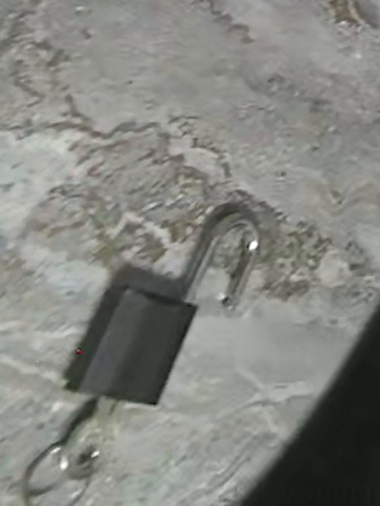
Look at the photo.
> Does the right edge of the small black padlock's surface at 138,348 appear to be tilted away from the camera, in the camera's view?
yes
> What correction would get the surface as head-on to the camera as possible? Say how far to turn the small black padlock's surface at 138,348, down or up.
turn it up by 7 degrees
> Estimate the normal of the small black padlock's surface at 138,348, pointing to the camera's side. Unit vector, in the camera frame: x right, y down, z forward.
[0.54, 0.06, -0.84]
